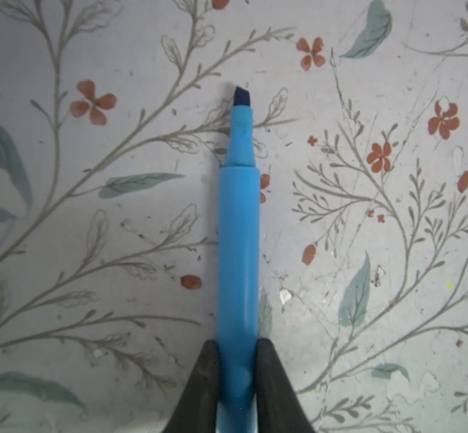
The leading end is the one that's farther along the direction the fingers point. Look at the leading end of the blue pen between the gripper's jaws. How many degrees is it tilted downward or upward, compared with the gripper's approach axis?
up by 64 deg

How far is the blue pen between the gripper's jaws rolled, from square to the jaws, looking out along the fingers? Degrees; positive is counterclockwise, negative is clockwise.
-1

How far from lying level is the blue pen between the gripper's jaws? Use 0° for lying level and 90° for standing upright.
4 deg

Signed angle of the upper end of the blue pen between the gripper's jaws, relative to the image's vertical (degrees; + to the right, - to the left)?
1

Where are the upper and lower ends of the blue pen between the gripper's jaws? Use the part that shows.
x=240, y=87 and x=236, y=432

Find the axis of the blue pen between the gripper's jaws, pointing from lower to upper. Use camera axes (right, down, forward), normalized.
x=0.01, y=-1.00, z=-0.02

